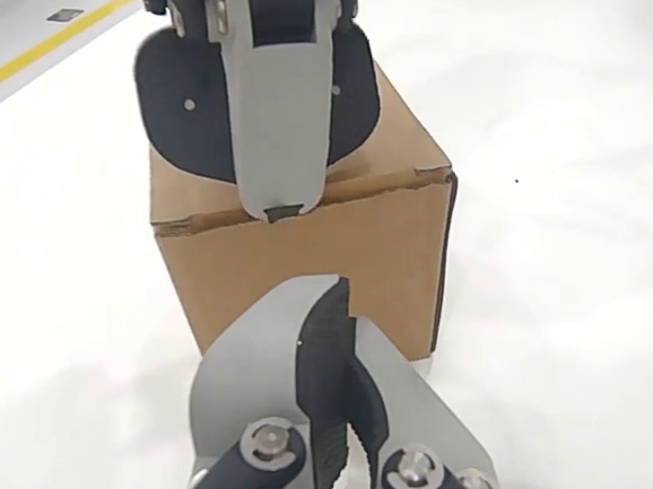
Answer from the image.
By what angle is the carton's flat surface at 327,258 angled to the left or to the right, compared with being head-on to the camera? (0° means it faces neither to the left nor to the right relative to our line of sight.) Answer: 12 degrees right
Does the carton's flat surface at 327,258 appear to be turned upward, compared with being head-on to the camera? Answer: no
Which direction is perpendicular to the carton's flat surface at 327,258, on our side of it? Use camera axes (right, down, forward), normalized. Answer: (0.16, 0.59, -0.79)
